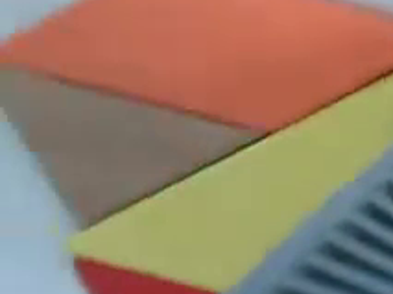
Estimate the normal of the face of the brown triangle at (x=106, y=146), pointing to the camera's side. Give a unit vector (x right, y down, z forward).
x=-0.36, y=0.35, z=-0.86
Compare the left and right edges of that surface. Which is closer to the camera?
the right edge
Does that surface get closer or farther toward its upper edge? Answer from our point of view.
closer
